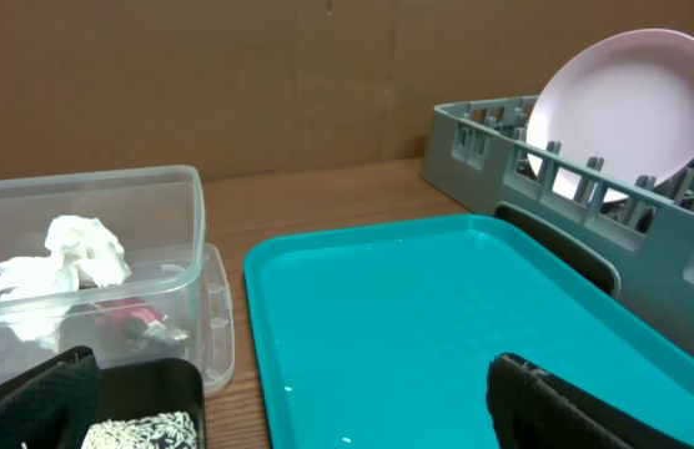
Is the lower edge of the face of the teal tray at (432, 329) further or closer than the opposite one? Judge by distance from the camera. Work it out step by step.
Normal (right, down, forward): x=0.04, y=-0.86, z=-0.50
Result: Closer.
